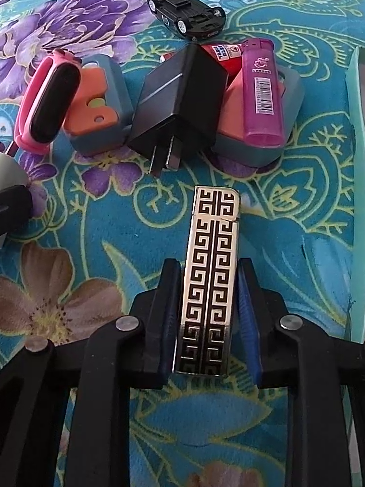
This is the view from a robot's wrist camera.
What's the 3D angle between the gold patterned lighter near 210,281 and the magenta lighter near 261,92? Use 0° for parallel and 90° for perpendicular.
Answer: 2 deg
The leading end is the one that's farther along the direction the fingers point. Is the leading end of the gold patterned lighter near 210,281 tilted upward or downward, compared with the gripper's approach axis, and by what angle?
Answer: upward by 47 deg
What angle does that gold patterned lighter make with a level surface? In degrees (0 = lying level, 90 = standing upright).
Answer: 1 deg
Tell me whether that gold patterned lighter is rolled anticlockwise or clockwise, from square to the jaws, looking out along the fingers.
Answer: clockwise
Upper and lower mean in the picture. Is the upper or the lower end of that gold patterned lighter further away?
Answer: the upper end
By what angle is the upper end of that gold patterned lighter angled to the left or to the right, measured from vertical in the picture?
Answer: to the right by 6 deg
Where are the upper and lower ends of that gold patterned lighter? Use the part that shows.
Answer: 219,187 and 200,375
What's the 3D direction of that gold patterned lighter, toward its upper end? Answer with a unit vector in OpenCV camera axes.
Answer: x=0.13, y=-0.94, z=0.31
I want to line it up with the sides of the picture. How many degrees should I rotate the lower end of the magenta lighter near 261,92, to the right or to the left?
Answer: turn it to the left by 4 deg
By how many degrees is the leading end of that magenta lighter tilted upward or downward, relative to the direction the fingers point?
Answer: upward by 48 deg
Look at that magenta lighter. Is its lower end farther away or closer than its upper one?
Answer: closer
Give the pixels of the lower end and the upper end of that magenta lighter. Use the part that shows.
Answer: 264,147 and 256,37
